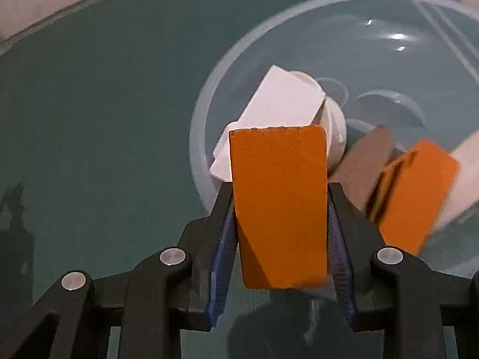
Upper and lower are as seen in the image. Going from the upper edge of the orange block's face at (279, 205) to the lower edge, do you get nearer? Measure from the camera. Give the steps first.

Normal (right, down, forward): x=-0.12, y=0.26, z=-0.96
Result: No.

